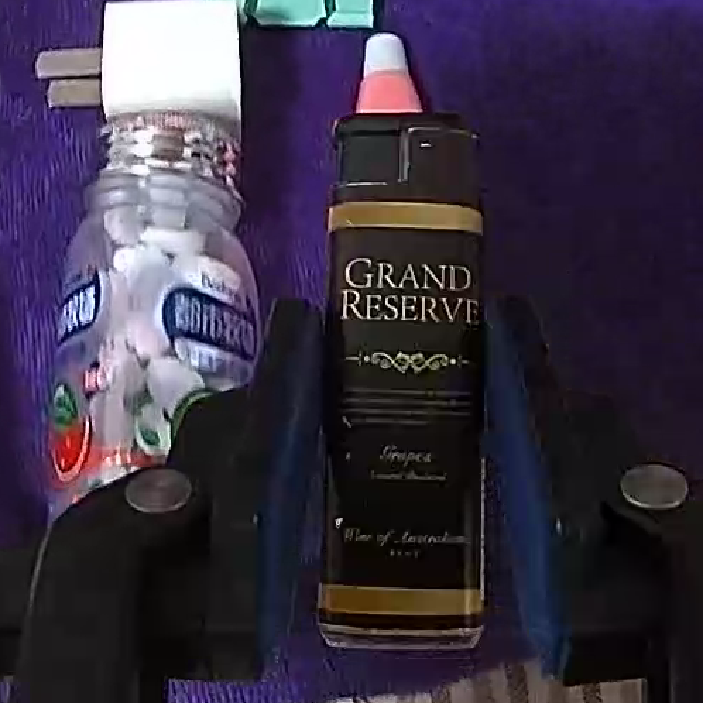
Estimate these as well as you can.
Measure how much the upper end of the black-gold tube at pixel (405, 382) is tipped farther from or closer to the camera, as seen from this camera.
farther from the camera by 7 degrees
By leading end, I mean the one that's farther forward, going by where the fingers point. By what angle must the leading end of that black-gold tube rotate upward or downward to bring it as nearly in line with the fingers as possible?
turn it downward by 50 degrees
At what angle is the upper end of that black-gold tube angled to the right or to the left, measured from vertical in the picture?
0 degrees
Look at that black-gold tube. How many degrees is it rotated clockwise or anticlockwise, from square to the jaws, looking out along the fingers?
0 degrees
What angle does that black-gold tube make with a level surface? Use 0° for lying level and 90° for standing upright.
4 degrees
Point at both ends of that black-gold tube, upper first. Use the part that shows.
(403, 114) and (406, 647)
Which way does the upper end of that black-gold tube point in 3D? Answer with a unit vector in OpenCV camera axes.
(0.01, -0.99, 0.14)
